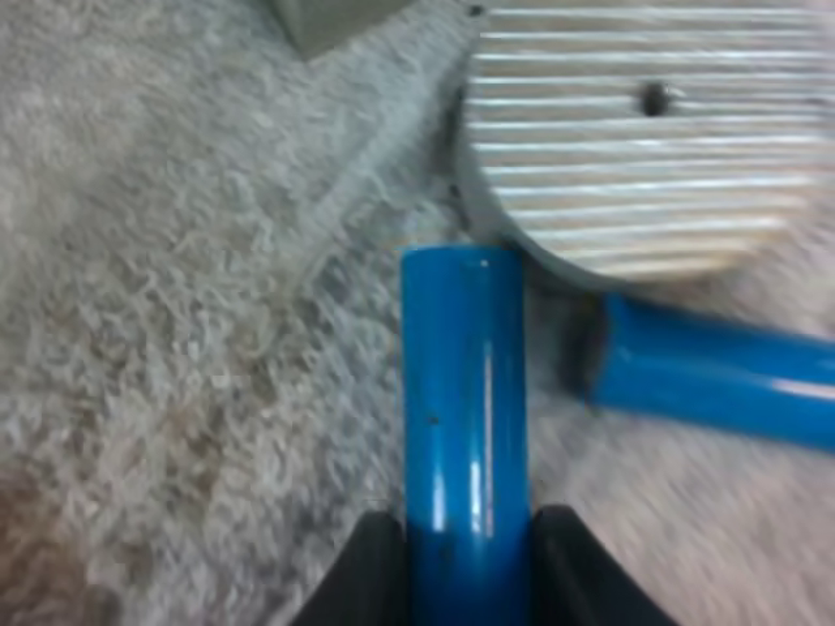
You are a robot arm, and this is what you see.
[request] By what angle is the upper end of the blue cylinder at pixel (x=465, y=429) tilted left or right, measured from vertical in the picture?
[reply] left by 1 degree
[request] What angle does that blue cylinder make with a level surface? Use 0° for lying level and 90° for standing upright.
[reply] 8 degrees
